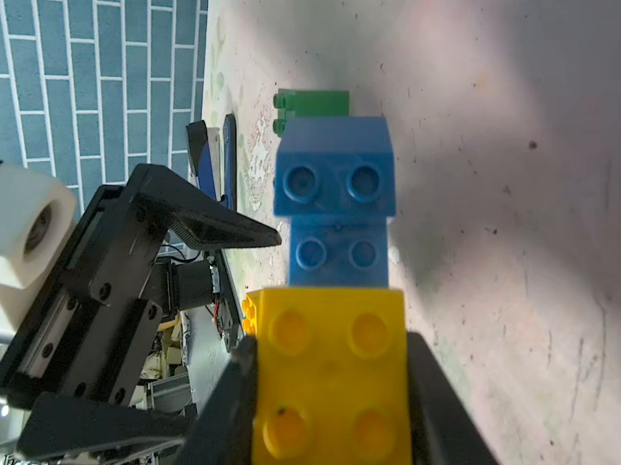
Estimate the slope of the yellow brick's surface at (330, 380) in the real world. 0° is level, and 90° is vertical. 62°
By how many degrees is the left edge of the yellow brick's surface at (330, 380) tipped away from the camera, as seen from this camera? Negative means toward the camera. 1
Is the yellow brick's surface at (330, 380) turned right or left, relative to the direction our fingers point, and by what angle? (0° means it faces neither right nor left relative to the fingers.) 3° left
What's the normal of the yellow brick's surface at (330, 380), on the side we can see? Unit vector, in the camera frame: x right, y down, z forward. [-0.07, -0.03, -1.00]
